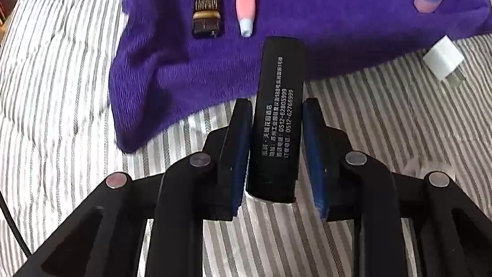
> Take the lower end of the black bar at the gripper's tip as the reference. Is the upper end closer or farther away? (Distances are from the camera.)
Farther away.
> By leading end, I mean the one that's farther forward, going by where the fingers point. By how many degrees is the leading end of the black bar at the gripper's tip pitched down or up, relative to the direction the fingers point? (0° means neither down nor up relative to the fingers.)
43 deg up.
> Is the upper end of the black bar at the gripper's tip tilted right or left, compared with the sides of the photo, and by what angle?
4 deg right.
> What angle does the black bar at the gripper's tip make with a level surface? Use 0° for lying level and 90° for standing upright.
5 deg.
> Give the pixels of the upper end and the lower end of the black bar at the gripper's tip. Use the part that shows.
[284, 36] and [271, 202]
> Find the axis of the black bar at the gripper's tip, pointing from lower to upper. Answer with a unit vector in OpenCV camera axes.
x=0.12, y=-0.98, z=0.17
